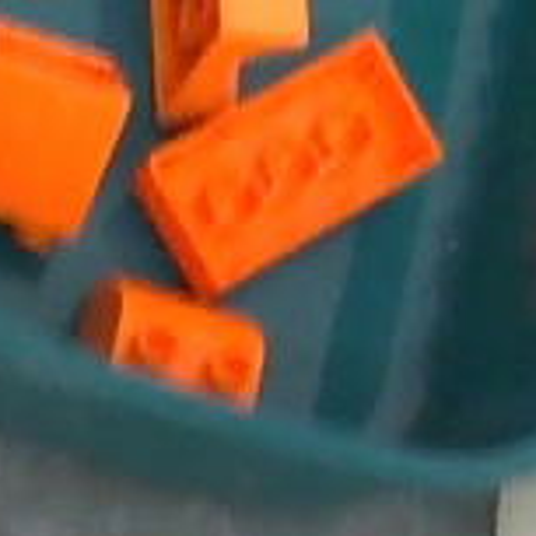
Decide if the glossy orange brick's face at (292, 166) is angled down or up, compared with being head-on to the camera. Up
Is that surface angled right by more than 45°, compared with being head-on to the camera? No
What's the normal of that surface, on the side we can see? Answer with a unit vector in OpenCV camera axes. (0.44, -0.39, -0.81)
